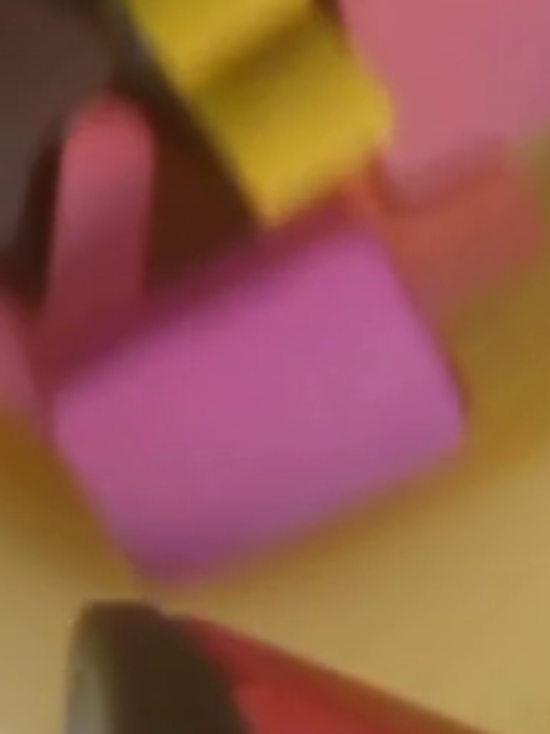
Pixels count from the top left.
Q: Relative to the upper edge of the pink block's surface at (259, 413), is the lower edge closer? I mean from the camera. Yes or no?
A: no
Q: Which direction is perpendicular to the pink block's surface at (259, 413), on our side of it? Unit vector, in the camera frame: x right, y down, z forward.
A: [0.21, 0.30, -0.93]
